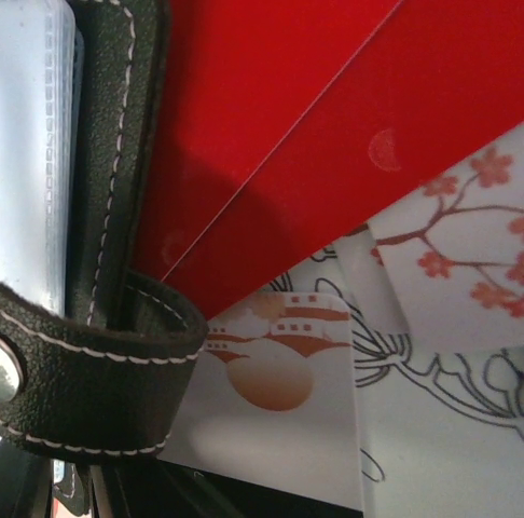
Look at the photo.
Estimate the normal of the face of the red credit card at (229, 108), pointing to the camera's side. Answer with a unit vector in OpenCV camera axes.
(-0.23, 0.31, -0.92)
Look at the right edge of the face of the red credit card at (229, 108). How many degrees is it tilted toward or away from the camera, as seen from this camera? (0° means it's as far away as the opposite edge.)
17 degrees toward the camera
